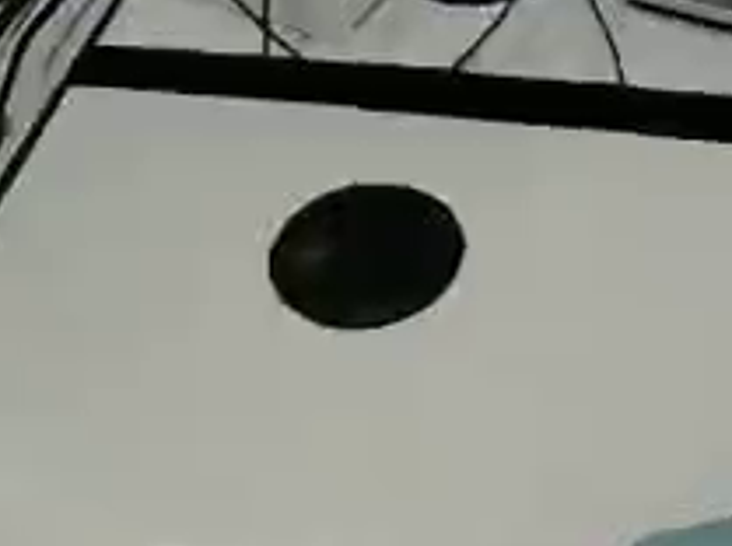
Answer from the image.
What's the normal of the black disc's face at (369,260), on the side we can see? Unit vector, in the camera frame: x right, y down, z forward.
[-0.27, -0.71, -0.65]
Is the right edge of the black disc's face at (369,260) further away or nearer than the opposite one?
nearer
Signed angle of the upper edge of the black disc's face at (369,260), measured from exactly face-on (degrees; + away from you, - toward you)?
48
